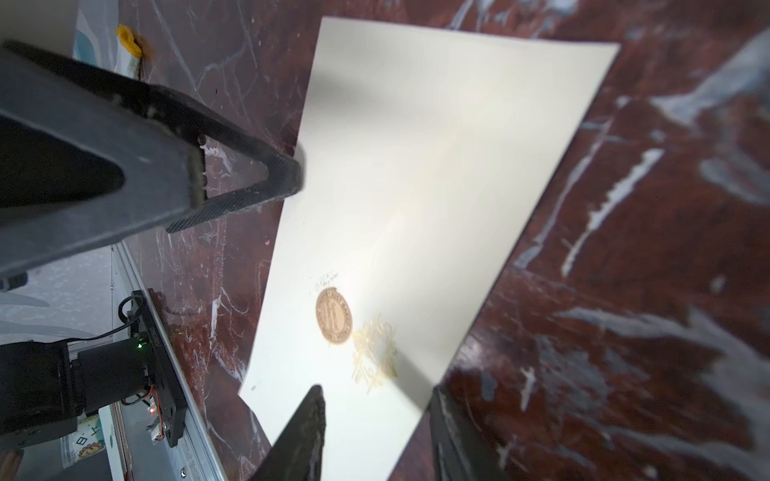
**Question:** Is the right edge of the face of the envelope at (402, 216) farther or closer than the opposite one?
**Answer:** closer

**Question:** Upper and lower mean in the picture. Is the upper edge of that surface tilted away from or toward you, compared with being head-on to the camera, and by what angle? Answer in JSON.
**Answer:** {"direction": "none", "degrees": 0}

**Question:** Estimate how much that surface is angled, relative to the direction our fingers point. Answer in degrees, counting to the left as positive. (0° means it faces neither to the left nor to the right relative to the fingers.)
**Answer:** 41

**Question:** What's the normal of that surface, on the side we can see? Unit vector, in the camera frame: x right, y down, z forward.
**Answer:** (-0.60, 0.06, -0.80)

